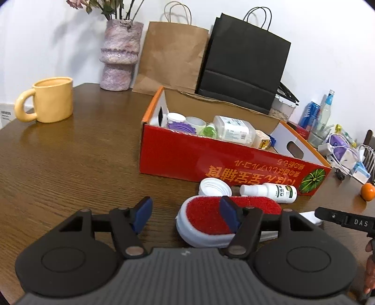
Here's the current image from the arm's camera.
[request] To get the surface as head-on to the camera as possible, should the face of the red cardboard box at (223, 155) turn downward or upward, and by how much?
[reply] Turn it 36° up.
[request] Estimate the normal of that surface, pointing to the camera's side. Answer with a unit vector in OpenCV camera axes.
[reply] (0.04, 0.56, -0.83)
